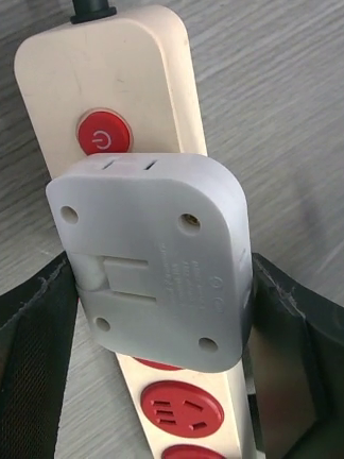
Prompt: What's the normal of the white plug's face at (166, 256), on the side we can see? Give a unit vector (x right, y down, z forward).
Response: (-0.34, 0.51, -0.79)

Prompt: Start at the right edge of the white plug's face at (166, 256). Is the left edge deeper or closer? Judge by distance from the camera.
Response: deeper

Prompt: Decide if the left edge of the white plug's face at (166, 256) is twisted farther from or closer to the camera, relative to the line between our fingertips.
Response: farther

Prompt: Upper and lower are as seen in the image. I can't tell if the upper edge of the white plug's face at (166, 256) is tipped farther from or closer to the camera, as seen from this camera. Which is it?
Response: closer

